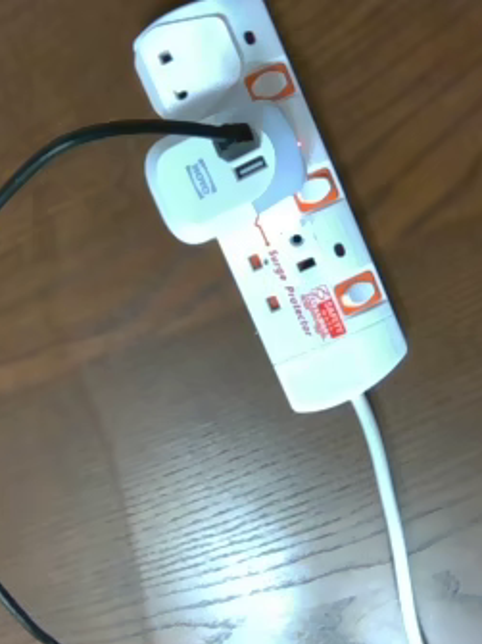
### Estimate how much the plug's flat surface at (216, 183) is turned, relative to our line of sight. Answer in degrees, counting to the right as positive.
-7

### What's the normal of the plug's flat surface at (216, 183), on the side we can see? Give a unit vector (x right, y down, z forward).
x=-0.09, y=0.23, z=-0.97

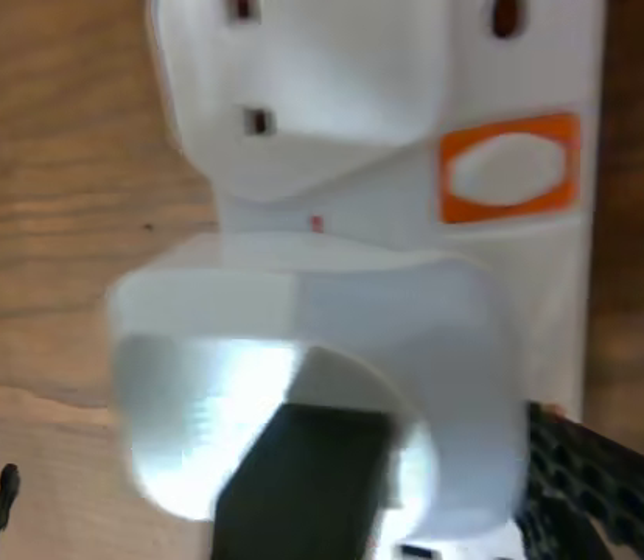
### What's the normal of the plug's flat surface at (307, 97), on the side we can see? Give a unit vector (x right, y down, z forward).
x=-0.23, y=0.37, z=-0.90

